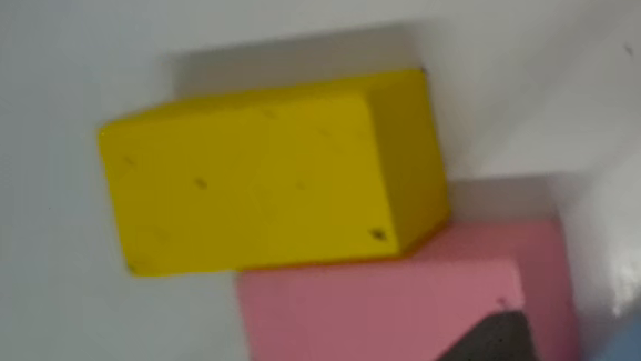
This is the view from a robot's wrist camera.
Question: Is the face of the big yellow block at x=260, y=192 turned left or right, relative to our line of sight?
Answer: left

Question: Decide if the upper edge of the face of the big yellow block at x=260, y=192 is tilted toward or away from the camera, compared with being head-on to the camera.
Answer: toward

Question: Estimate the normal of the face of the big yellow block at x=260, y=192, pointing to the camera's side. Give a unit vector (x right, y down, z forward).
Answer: (-0.66, 0.35, -0.67)

